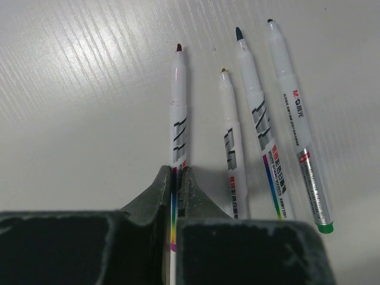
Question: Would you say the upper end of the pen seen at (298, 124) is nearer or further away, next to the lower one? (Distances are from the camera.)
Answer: Nearer

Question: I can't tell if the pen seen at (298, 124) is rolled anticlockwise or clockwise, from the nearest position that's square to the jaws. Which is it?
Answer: Anticlockwise

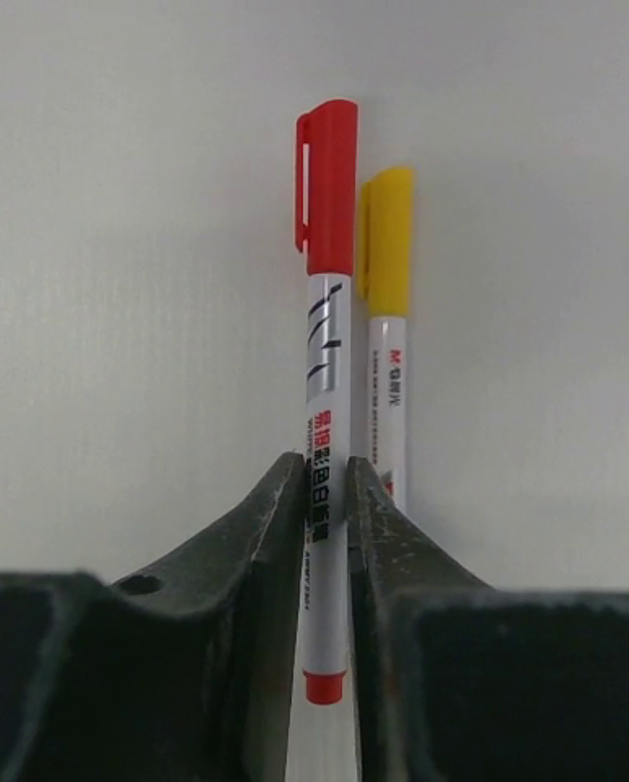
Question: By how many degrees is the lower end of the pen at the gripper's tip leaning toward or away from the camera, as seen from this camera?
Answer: 5 degrees toward

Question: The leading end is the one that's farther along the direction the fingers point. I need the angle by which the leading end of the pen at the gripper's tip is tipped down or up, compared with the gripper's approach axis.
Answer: 36 degrees up

